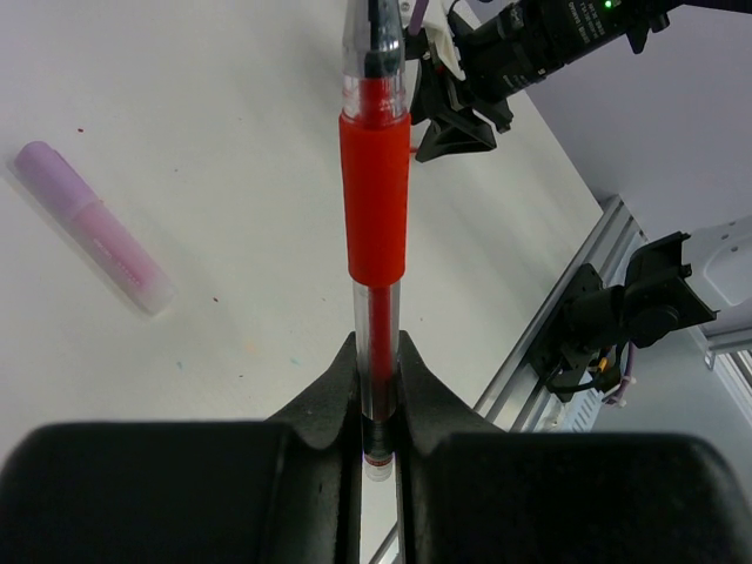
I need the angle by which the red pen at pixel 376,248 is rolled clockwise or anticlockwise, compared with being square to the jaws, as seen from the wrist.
0°
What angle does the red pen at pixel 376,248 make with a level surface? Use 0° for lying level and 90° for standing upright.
48°
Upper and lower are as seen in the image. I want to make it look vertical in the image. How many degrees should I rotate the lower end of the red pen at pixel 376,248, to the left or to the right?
turn it 1° left
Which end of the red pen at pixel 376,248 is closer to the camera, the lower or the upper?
upper
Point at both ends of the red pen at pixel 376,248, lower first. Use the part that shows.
378,479 and 373,0
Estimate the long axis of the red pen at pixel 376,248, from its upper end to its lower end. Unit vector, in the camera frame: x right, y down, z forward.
[0.01, 0.75, 0.66]
